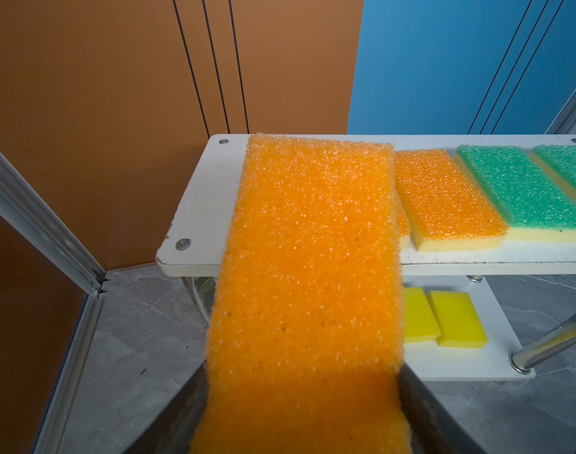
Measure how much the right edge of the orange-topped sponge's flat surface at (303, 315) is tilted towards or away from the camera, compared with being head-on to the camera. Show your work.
Normal (right, down, forward): [-0.05, -0.41, -0.91]
Result: 0°
